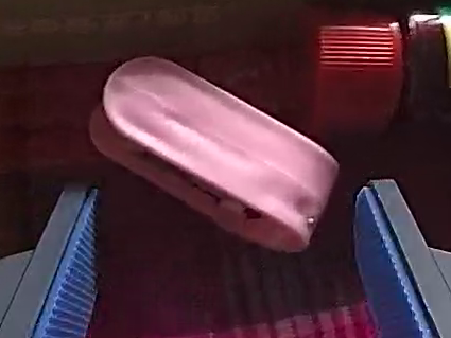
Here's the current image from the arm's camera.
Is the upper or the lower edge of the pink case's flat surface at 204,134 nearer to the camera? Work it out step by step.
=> Normal (right, down, forward): x=0.24, y=-0.28, z=-0.93
Result: the lower edge
